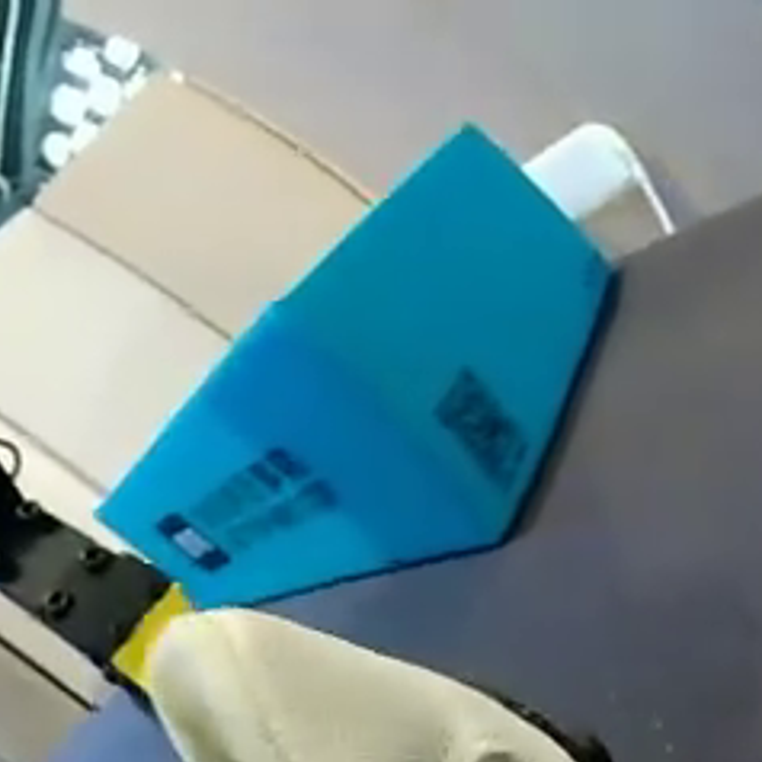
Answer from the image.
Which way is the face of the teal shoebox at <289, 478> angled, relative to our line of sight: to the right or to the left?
left
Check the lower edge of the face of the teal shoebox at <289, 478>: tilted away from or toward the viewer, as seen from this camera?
away
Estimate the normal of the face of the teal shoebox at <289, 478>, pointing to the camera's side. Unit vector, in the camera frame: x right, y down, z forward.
(-0.43, 0.58, -0.69)
